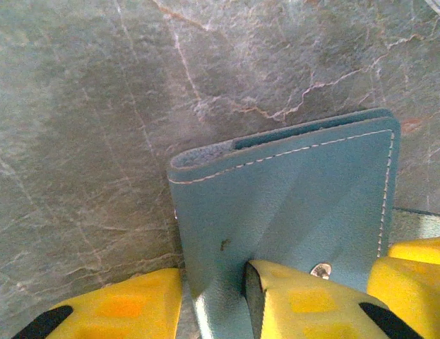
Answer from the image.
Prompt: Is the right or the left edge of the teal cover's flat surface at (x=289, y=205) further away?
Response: Right

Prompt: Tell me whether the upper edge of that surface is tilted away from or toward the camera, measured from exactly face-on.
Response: Toward

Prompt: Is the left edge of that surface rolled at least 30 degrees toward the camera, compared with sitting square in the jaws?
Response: Nope

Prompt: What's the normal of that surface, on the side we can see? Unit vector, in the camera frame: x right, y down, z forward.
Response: (0.35, 0.33, -0.88)

